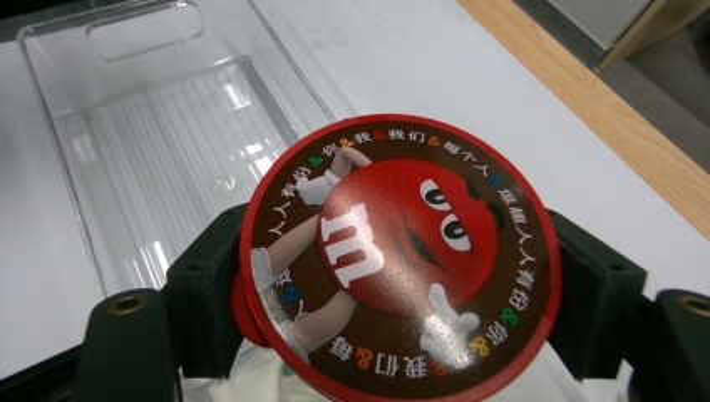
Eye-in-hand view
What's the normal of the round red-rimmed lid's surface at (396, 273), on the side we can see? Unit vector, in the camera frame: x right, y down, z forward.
x=0.01, y=-0.36, z=-0.93

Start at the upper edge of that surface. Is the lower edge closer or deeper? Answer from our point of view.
Closer.

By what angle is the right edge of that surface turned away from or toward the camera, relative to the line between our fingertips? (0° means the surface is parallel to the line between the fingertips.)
0°.

